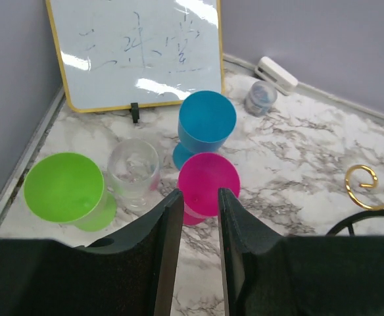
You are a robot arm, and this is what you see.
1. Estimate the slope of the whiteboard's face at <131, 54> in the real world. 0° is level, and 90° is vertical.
33°
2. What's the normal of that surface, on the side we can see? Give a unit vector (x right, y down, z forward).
x=0.26, y=0.22, z=-0.94
